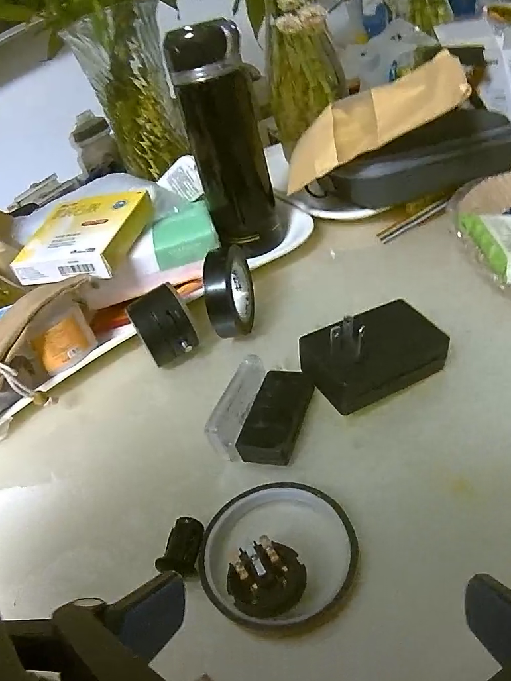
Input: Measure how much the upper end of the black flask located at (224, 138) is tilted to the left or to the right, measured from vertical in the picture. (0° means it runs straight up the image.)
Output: 15 deg to the left
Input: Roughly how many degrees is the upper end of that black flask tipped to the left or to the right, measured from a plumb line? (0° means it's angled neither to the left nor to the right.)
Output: 2 deg to the right
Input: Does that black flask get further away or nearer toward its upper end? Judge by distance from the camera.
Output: nearer
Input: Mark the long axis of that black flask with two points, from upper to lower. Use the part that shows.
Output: (195, 23) and (255, 255)
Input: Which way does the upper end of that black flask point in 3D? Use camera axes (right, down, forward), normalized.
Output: x=-0.24, y=-0.76, z=-0.60
